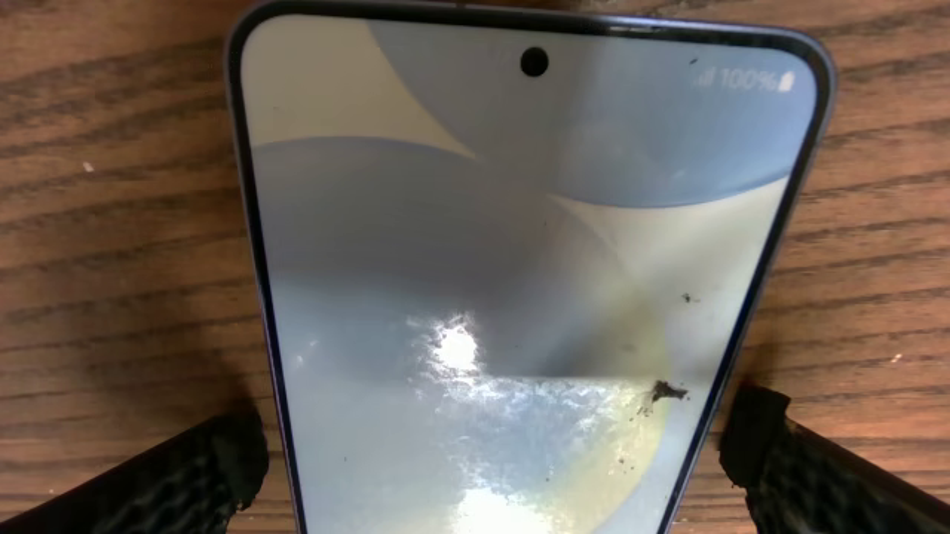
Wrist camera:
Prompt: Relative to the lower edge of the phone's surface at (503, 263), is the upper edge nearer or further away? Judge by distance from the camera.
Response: nearer

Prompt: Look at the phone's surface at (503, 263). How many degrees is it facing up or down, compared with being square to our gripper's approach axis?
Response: down by 1 degree

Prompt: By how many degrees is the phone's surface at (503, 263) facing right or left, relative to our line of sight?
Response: right by 4 degrees

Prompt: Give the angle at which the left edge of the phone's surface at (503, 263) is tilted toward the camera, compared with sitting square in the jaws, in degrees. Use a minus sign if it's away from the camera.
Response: 1

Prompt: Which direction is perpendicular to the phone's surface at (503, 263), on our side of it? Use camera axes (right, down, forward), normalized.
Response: x=0.01, y=0.45, z=-0.89

